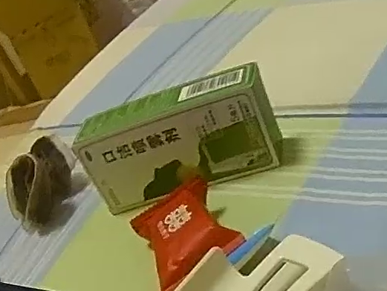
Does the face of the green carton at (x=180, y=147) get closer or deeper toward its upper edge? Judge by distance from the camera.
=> closer
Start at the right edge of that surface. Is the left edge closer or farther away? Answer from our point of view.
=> farther away
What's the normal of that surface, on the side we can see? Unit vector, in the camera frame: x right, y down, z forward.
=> [-0.15, 0.54, -0.83]
